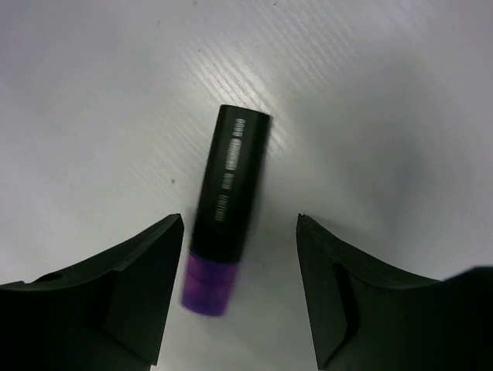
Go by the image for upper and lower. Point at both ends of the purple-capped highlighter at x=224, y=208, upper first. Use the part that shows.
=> x=248, y=109 and x=199, y=313
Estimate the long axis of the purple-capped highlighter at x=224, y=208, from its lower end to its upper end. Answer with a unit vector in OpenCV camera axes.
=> (0.24, -0.95, -0.18)
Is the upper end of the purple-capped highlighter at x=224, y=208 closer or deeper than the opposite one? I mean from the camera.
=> closer
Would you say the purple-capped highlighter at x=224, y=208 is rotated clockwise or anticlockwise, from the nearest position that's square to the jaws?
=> clockwise
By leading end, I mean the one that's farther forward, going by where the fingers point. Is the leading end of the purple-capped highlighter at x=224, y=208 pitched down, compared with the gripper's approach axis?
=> nope
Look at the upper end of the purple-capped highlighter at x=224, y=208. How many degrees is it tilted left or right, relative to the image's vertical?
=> 13 degrees right
